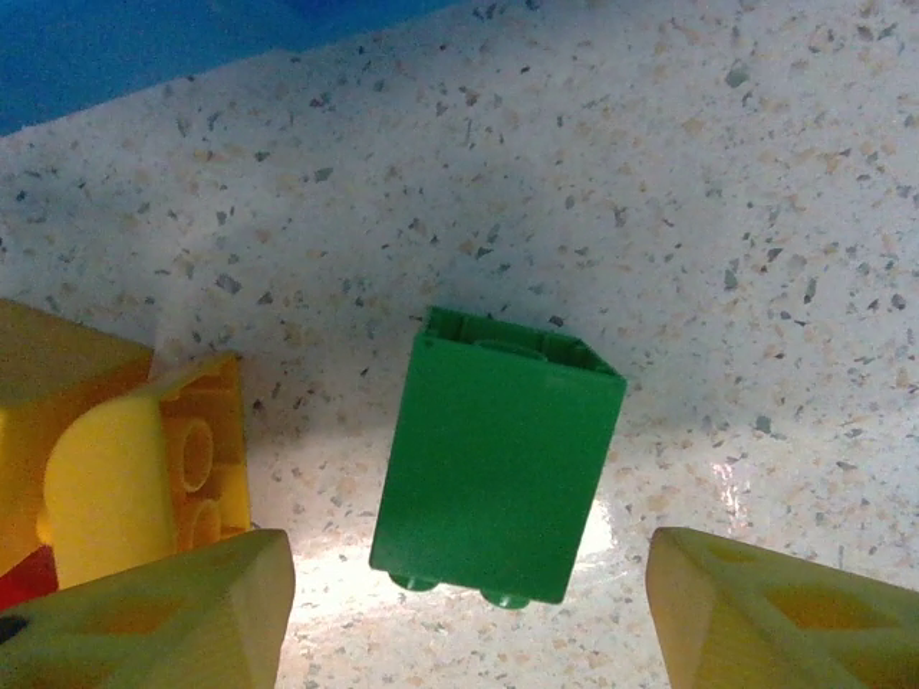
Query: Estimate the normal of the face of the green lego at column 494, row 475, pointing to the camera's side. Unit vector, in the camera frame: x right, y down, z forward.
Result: [0.04, 0.21, -0.98]
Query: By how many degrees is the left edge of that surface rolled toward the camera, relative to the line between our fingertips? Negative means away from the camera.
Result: 3
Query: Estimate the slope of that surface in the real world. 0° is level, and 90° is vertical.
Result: 3 deg
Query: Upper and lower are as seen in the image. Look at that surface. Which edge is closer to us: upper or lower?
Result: the upper edge
